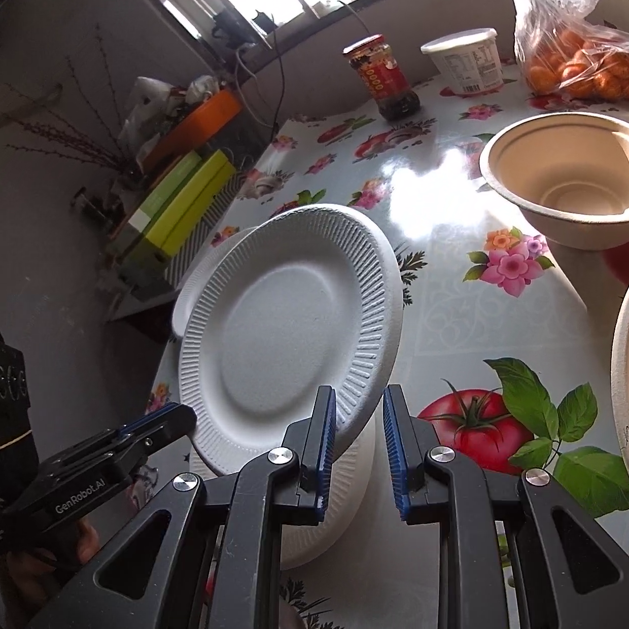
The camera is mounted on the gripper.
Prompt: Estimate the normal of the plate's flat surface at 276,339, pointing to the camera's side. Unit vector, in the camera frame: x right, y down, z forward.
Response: x=-0.59, y=-0.39, z=-0.70

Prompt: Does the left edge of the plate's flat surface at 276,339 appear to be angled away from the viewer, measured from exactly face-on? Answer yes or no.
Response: Yes.

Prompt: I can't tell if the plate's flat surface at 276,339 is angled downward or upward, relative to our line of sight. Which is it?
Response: Up.

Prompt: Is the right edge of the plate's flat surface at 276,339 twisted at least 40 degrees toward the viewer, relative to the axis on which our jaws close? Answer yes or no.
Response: No.

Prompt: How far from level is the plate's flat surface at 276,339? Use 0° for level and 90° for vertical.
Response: 9 degrees.

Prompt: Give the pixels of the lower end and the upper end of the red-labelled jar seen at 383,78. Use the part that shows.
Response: 405,117 and 359,40

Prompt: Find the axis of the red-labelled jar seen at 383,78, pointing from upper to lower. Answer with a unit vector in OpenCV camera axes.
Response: x=0.58, y=0.52, z=0.63

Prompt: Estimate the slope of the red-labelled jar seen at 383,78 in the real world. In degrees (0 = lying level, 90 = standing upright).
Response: 90 degrees.

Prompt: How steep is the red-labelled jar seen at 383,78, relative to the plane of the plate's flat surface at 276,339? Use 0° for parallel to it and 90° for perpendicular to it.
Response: 81 degrees.

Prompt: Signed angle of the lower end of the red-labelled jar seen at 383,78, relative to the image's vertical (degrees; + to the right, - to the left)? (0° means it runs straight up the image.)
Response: 31

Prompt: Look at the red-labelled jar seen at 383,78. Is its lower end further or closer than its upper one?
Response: Further.

